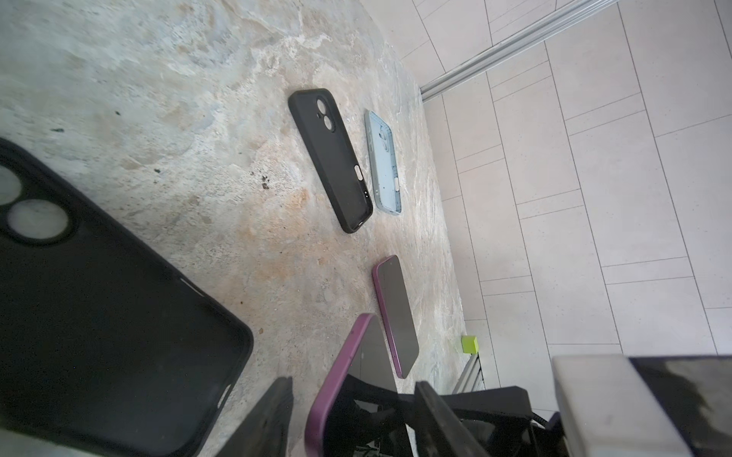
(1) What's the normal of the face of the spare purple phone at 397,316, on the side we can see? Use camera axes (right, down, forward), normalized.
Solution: (0.83, -0.21, -0.51)
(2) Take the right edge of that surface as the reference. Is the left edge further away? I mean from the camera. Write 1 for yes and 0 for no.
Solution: 0
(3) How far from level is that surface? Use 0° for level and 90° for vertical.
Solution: 2°.
